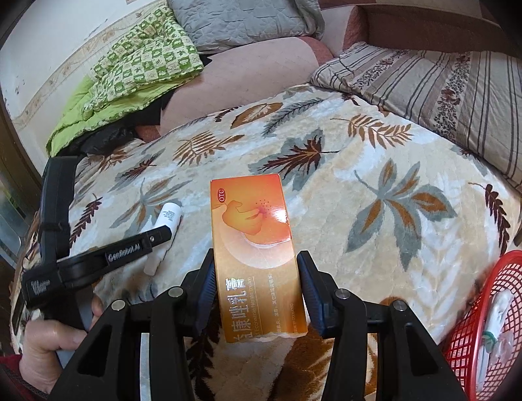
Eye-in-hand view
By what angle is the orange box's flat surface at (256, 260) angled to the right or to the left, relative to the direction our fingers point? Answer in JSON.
{"direction": "right", "degrees": 3}
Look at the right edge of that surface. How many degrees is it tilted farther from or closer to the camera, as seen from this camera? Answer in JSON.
{"direction": "farther", "degrees": 2}
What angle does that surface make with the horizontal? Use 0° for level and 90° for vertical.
27 deg
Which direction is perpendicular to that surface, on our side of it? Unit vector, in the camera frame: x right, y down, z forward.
x=0.06, y=-0.41, z=-0.91
